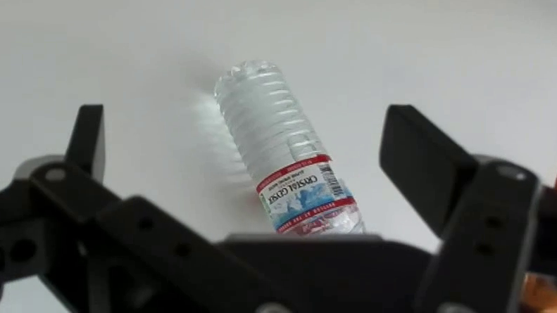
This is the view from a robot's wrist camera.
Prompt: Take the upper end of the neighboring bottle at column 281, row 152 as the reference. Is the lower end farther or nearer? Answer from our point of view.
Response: nearer

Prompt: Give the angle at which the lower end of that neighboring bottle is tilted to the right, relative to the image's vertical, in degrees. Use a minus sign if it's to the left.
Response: 27

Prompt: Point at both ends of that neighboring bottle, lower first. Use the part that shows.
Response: column 330, row 247 and column 237, row 65

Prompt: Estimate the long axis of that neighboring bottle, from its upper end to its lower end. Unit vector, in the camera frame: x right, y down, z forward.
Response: x=0.40, y=0.84, z=-0.36

